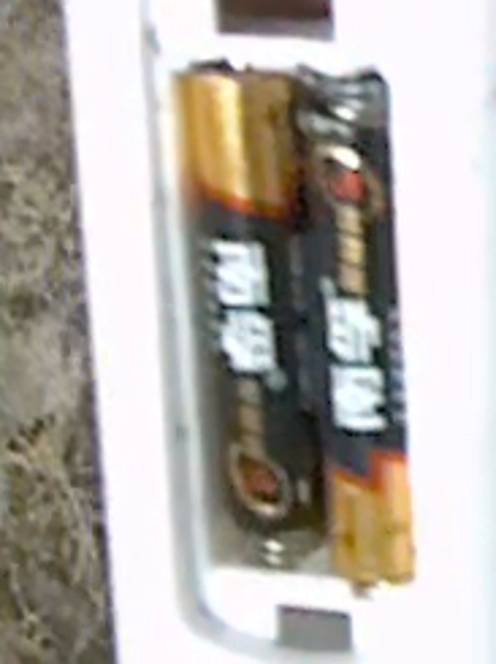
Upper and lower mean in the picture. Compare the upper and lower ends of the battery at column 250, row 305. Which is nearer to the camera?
Upper.
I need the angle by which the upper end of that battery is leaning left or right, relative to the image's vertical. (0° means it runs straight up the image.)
Left by 5°.
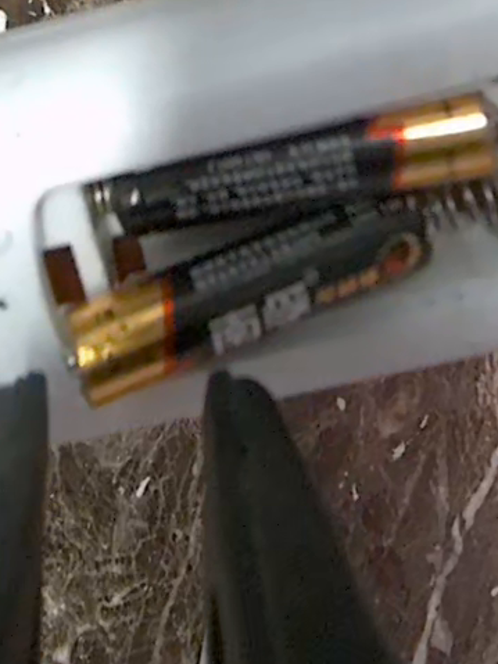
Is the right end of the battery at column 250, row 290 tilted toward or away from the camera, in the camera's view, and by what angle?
Away by 4°.
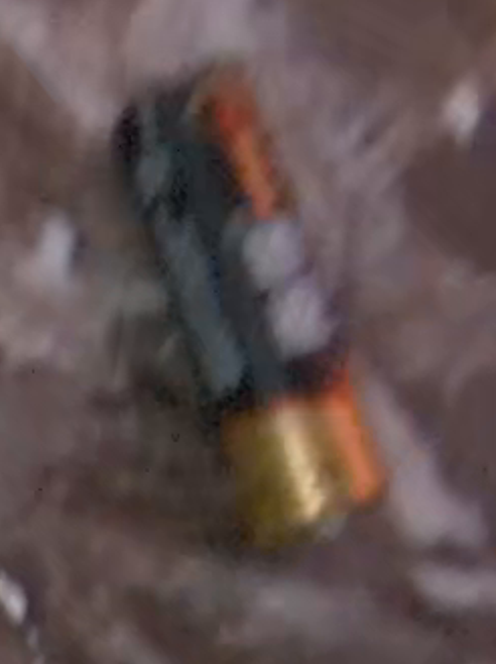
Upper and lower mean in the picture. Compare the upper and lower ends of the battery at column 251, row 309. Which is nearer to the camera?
Lower.
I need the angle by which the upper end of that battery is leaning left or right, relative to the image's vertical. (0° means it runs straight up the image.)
Left by 17°.
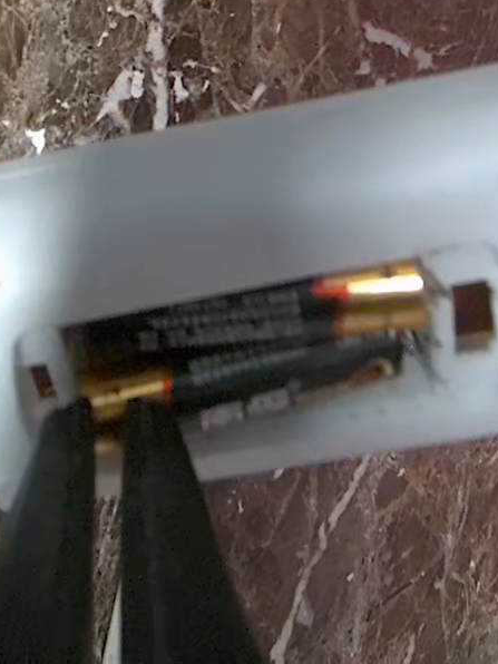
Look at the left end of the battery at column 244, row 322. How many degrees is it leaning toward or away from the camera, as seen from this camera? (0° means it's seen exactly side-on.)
0°.
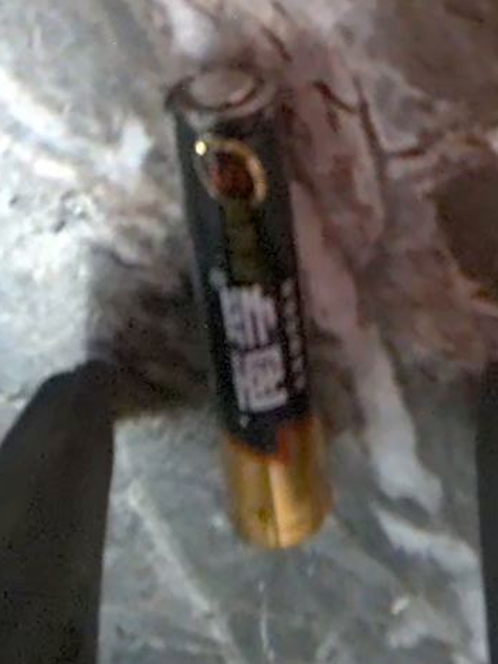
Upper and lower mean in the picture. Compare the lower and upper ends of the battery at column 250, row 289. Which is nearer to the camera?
Upper.
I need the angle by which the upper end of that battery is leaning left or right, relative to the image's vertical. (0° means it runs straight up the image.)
Left by 8°.
